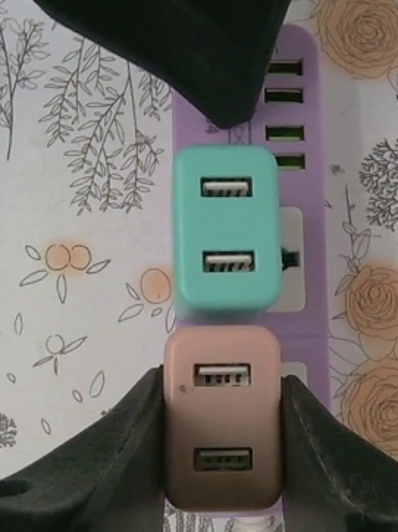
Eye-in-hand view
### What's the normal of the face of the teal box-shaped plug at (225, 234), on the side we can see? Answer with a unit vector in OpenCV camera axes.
[0.02, -0.16, -0.99]

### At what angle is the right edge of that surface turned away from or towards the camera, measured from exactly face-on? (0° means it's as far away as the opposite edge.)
4° away.

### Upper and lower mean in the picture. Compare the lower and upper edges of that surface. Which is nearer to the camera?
Lower.

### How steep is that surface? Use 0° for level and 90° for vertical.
2°.

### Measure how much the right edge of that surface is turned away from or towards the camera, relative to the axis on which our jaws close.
4° away.

